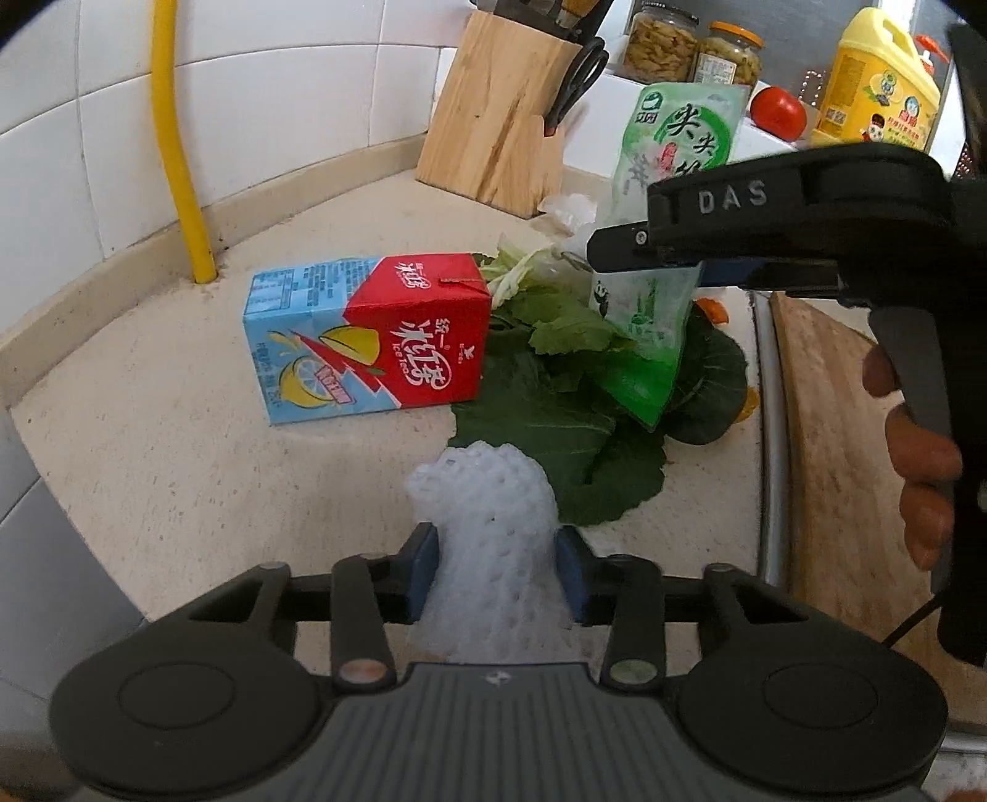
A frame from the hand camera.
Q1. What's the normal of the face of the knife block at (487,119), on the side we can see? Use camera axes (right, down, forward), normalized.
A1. x=-0.54, y=0.53, z=-0.66

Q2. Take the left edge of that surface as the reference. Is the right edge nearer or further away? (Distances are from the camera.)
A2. Nearer.

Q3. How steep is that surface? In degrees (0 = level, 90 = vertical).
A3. 90 degrees.

